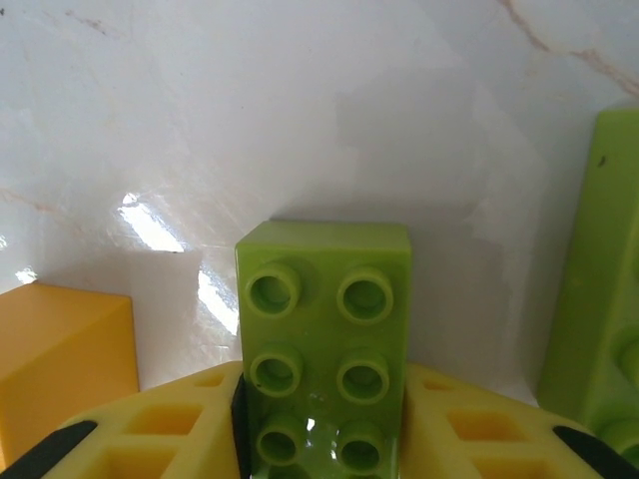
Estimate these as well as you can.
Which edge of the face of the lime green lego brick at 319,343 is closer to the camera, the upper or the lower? upper
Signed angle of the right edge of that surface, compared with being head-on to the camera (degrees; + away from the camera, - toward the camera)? -8
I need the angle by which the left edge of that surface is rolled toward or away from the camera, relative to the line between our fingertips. away by 7°
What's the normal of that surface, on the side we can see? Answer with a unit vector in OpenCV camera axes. (-0.12, 0.25, -0.96)
